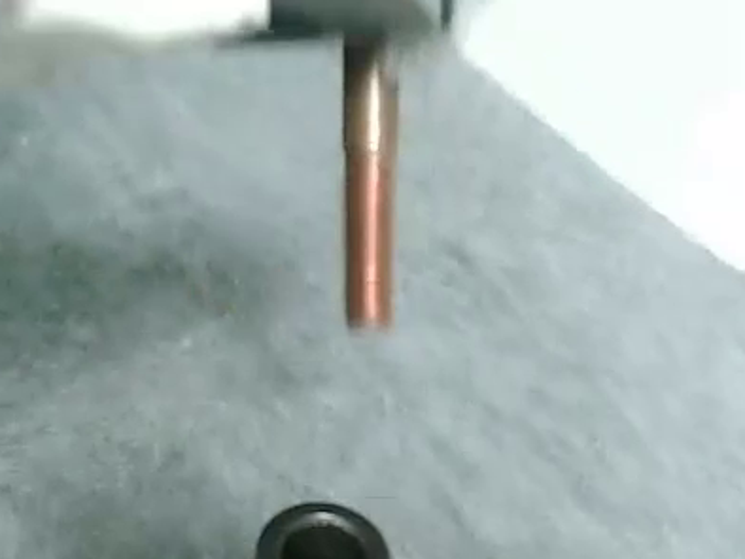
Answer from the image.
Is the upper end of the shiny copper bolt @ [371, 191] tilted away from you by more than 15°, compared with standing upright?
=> yes
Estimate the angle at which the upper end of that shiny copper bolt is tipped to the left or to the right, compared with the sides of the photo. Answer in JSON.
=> {"direction": "right", "degrees": 1}
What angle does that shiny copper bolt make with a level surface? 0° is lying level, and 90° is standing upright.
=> 58°
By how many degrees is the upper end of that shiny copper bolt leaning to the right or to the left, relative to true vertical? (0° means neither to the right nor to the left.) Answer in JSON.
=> {"direction": "left", "degrees": 22}
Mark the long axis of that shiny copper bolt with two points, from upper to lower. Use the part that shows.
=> [372, 40] and [369, 327]
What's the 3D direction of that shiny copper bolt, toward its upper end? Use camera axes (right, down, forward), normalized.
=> x=0.01, y=-1.00, z=-0.09
